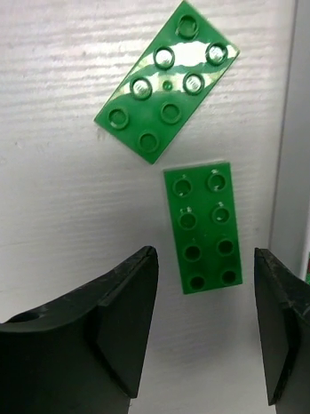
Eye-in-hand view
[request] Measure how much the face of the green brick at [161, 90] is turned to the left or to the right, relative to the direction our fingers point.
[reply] to the right by 14°
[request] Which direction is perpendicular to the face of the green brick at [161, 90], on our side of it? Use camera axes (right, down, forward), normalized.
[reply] [0.02, 0.21, -0.98]
